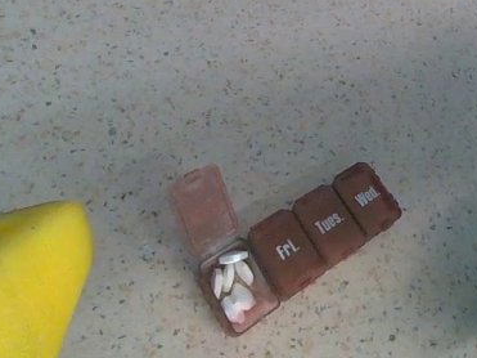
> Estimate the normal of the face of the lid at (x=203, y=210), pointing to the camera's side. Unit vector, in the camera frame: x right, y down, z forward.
[0.44, 0.17, -0.88]
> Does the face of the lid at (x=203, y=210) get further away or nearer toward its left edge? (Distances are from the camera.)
nearer
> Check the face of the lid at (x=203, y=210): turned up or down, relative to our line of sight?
down
